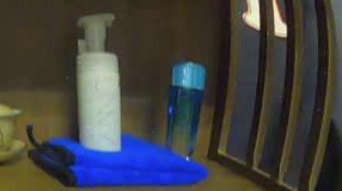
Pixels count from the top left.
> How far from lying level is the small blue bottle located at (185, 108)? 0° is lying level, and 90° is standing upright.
81 degrees
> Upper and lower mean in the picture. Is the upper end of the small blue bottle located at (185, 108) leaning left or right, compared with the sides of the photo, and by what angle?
7 degrees right
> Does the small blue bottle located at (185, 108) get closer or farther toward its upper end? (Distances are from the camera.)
closer
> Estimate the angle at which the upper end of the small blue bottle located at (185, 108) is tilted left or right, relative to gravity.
1 degree left
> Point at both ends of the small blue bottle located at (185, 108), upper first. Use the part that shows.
(189, 61) and (178, 156)
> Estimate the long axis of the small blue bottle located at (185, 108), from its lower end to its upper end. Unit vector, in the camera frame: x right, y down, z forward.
(0.12, -0.97, -0.20)
